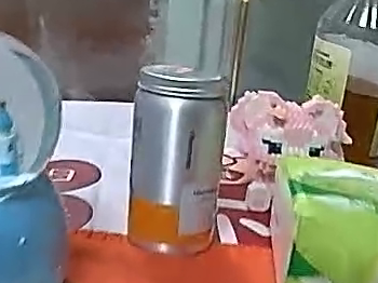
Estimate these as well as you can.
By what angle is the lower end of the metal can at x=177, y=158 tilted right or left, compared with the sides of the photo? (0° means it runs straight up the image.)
left by 6°
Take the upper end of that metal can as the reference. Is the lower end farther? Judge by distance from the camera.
yes
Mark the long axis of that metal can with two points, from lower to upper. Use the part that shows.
x=167, y=252 and x=186, y=66
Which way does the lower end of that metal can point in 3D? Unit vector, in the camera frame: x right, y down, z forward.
[-0.11, 0.97, 0.22]
